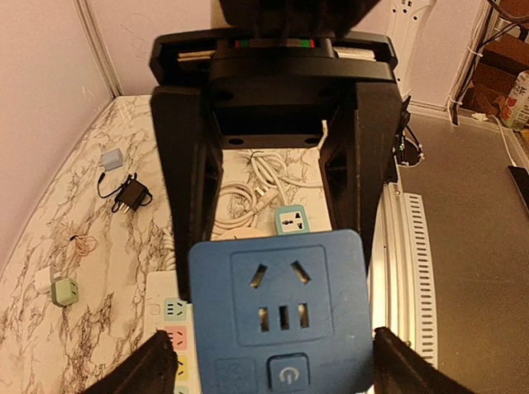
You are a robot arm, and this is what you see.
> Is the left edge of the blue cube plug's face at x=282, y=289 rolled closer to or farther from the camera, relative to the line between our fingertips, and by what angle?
3 degrees closer
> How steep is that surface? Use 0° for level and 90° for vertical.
20 degrees
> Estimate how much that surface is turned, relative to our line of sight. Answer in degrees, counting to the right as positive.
4
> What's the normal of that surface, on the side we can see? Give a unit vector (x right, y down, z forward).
(0.01, -0.29, -0.96)
